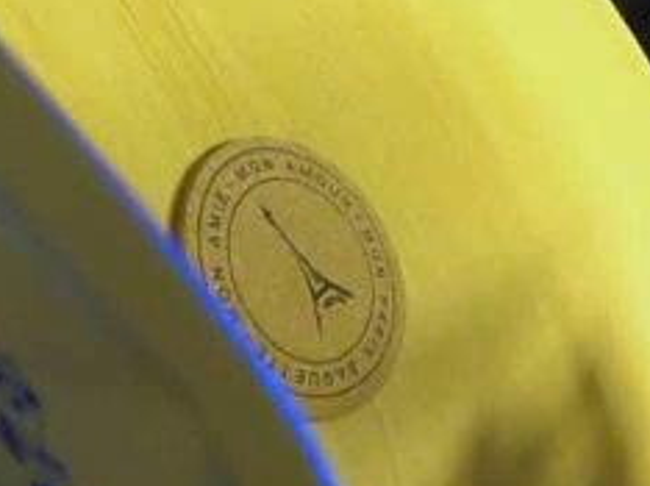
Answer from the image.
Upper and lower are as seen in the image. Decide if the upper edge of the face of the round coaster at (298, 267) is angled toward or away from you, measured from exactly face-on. Away
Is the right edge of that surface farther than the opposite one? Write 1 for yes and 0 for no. 1
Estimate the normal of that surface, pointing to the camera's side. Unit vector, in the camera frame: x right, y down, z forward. x=0.70, y=-0.32, z=-0.64
